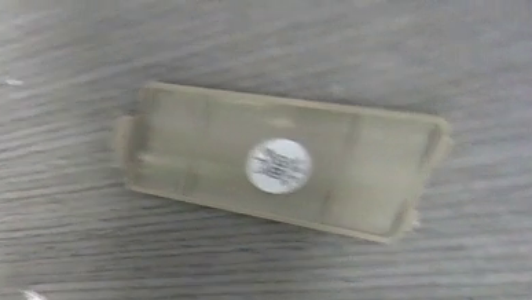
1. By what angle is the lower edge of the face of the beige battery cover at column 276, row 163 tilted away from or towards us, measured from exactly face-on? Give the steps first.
Normal (right, down, forward): x=-0.12, y=0.13, z=-0.98
Result: 8° away.
